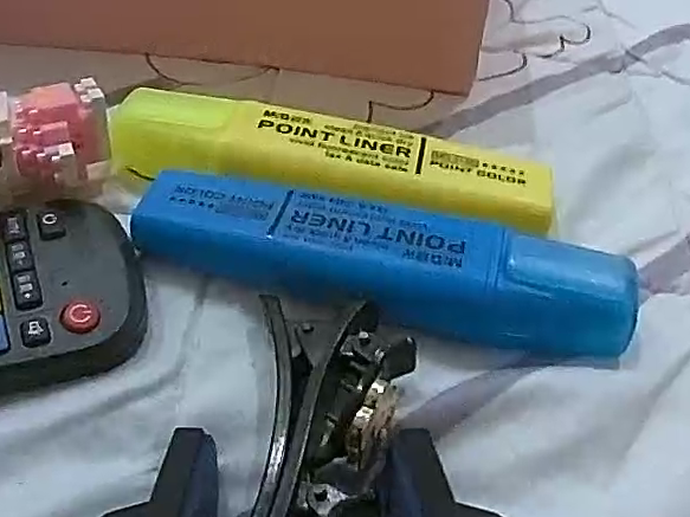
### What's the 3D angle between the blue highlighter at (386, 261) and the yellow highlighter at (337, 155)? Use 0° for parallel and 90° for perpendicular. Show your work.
Ends: right (636, 327); left (134, 197)
Axis, left to right (right, down, forward): [0.96, 0.25, -0.15]
Other ends: right (564, 198); left (108, 121)
Other axis, left to right: [0.98, 0.18, -0.05]
Result: 7 degrees

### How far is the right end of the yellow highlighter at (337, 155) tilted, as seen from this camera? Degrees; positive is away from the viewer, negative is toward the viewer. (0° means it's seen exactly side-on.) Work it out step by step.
Ends: right (564, 198); left (108, 121)
Axis, left to right (right, down, forward): [0.98, 0.18, -0.05]
Result: -5

